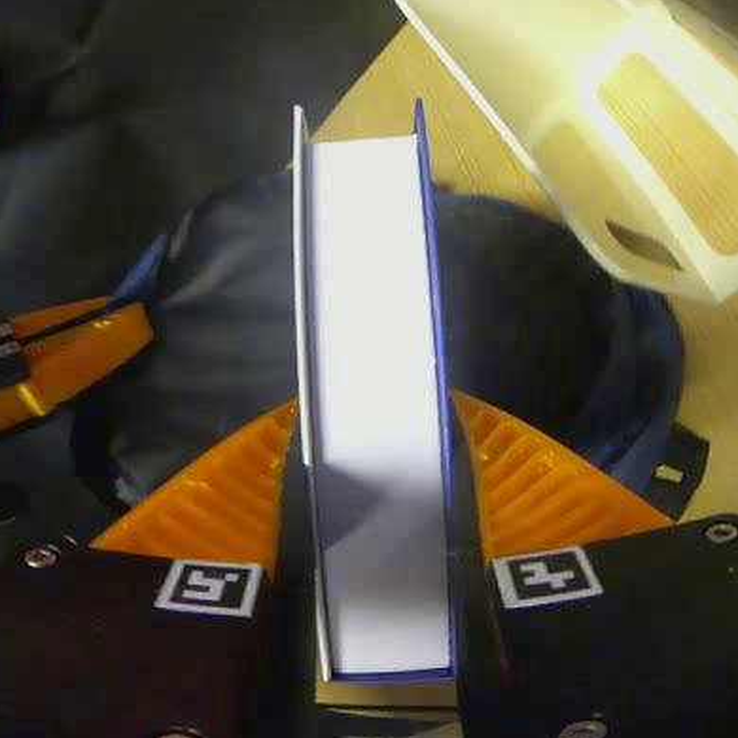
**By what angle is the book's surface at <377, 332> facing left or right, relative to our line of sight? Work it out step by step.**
Normal (right, down, forward): (-0.15, 0.02, -0.99)
Result: 8 degrees left

